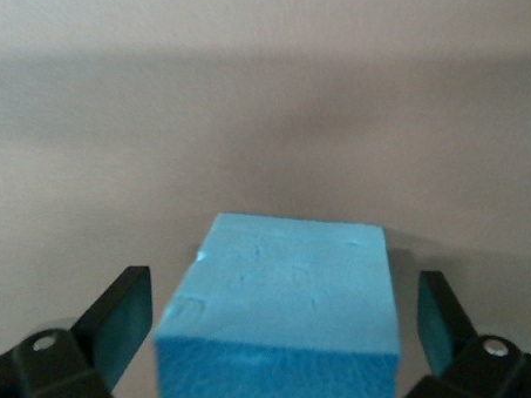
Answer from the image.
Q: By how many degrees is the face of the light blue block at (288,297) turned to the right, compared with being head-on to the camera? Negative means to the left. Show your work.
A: Normal (right, down, forward): [0.02, -0.86, -0.50]
Result: 3
